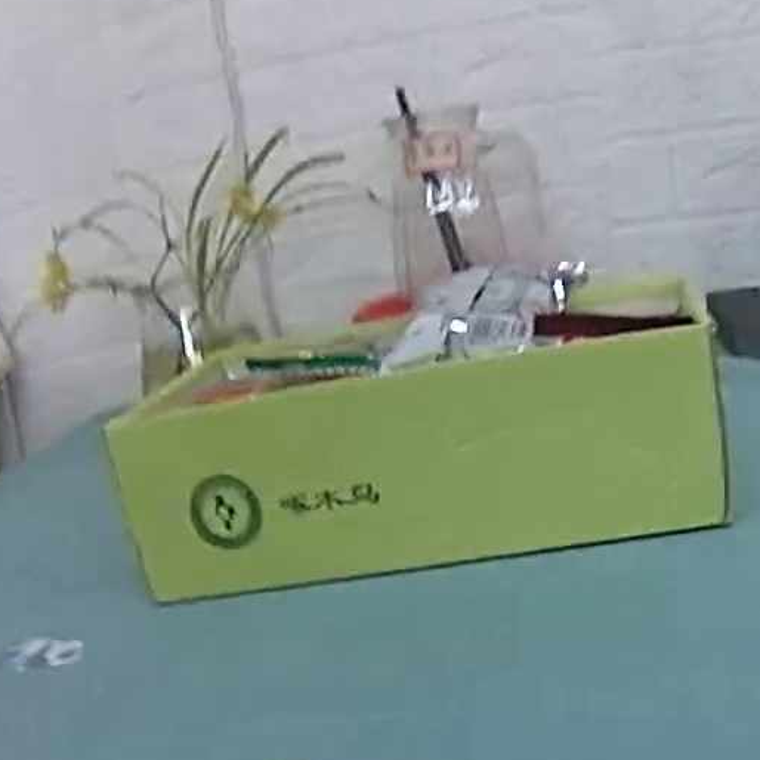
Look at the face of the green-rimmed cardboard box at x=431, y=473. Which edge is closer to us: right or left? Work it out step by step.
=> Normal (right, down, forward): x=-0.20, y=0.24, z=-0.95
Result: Right
